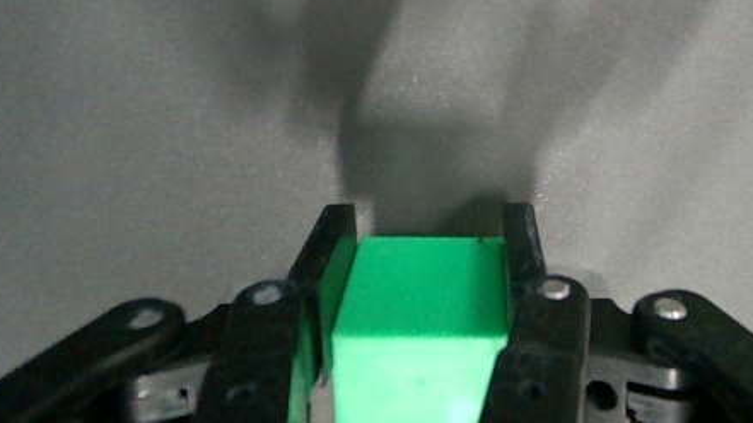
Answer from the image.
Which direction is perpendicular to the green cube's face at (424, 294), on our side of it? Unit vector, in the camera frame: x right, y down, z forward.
x=-0.06, y=-0.84, z=-0.54
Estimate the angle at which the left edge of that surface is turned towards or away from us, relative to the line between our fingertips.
1 deg towards us
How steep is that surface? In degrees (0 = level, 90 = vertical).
90 deg
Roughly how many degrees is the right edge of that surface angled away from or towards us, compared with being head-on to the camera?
3 deg towards us
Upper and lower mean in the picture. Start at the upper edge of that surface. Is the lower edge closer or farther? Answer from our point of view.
closer
